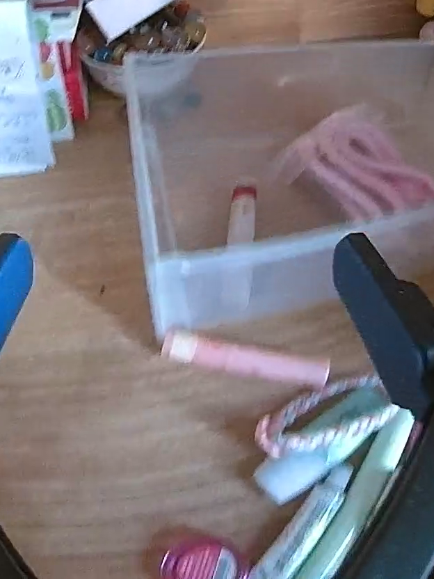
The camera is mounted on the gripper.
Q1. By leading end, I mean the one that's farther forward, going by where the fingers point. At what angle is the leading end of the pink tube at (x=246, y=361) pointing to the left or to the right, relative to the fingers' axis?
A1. 74° to the left

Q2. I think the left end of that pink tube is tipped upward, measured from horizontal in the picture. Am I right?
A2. Yes

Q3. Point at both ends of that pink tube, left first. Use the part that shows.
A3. (x=163, y=340) and (x=330, y=377)

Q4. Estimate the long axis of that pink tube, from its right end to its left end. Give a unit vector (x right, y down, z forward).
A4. [-0.97, -0.25, 0.05]

